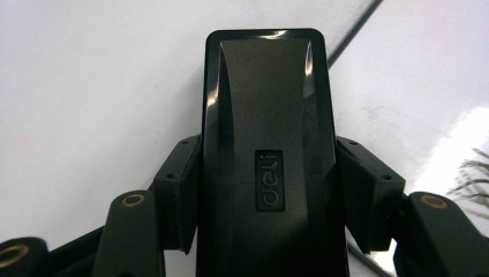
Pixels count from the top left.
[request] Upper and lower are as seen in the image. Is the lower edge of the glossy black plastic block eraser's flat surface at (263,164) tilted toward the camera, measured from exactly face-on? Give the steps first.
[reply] Normal (right, down, forward): [-0.01, -0.29, -0.96]
Result: yes
